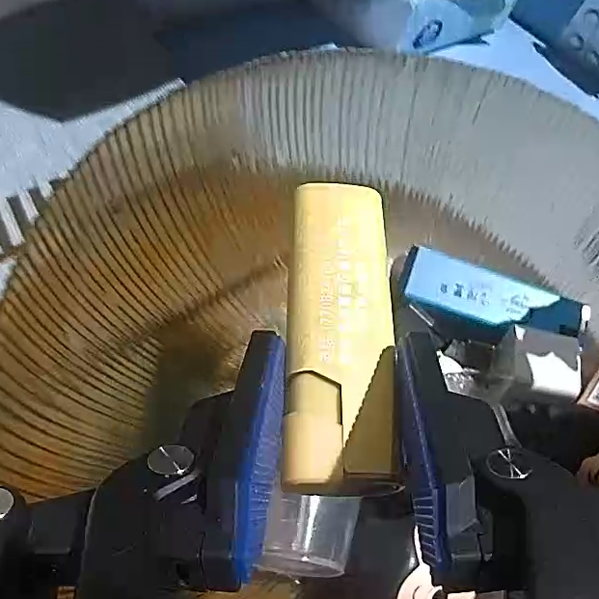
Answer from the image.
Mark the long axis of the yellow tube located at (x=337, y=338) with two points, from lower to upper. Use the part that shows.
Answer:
(x=336, y=493) and (x=337, y=182)
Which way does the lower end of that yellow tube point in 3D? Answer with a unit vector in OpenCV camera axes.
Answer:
[-0.04, 0.87, -0.49]
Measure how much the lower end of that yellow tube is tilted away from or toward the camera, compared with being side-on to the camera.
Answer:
28° toward the camera
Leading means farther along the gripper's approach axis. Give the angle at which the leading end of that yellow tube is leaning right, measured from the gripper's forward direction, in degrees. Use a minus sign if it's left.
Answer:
0
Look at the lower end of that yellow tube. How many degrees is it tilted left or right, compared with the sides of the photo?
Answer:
0°
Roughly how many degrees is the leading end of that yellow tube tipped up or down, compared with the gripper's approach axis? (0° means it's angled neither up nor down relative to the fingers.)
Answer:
35° up
